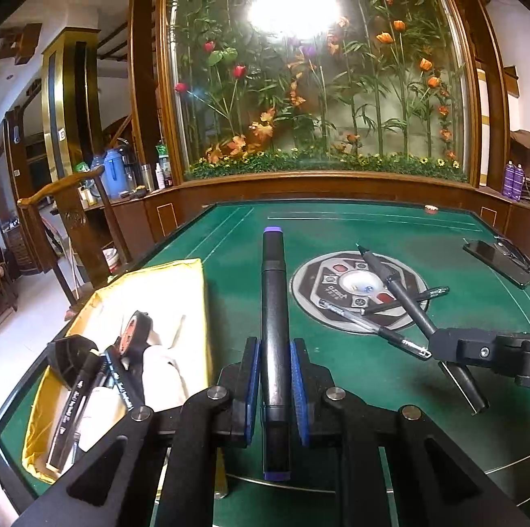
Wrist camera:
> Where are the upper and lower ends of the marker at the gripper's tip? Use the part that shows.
(x=273, y=227) and (x=277, y=480)
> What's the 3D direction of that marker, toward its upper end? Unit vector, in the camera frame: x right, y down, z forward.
x=0.01, y=-0.78, z=0.63
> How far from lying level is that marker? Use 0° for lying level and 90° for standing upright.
22°
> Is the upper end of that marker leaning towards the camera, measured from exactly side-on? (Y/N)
N
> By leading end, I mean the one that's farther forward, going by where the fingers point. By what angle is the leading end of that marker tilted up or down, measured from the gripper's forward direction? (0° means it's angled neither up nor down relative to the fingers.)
up by 39°
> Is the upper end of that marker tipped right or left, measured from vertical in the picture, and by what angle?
left by 1°
